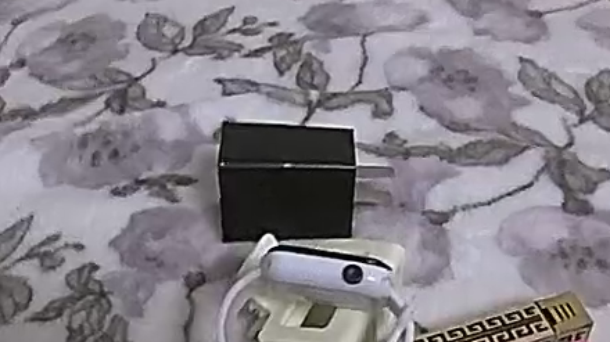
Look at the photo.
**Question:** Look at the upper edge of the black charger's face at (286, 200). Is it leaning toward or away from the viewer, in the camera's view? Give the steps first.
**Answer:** Normal (right, down, forward): x=0.05, y=0.58, z=-0.82
Result: Toward.

